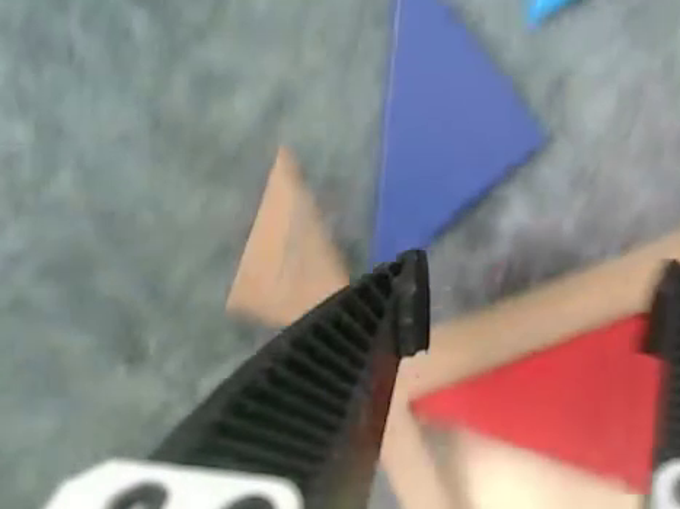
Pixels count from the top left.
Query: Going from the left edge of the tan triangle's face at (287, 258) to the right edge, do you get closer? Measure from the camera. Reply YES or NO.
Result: YES
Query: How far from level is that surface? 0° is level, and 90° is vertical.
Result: 1 degree
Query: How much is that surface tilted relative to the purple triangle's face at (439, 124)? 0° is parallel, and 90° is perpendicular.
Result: 3 degrees
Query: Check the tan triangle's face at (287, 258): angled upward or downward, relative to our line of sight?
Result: down
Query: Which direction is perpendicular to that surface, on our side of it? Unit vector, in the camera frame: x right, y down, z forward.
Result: (-0.12, 0.34, -0.93)
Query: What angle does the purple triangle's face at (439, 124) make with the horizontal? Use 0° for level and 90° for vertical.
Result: 2 degrees
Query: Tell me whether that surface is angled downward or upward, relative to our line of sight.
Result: down
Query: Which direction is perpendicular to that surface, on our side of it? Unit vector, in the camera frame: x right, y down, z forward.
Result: (-0.17, 0.34, -0.93)
